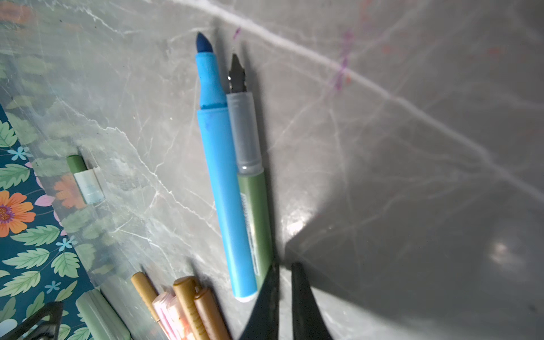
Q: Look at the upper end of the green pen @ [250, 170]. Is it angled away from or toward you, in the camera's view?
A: toward
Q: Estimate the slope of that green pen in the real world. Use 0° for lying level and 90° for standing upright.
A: 1 deg
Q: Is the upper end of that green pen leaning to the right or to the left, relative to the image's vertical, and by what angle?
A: 8 deg left
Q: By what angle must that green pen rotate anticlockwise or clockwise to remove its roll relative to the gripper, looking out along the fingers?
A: turn it 6 deg clockwise
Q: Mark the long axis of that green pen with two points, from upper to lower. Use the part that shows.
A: [233, 54] and [267, 286]
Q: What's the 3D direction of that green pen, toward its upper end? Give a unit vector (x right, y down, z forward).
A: [-0.12, -0.95, -0.29]
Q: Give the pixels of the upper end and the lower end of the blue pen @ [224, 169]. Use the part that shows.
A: [201, 32] and [246, 301]
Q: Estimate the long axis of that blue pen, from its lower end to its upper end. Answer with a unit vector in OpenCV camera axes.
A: [-0.11, -0.96, -0.27]
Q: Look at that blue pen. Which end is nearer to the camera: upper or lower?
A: upper
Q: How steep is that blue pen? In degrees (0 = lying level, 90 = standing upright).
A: 2 deg
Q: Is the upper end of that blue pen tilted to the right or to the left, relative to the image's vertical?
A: left
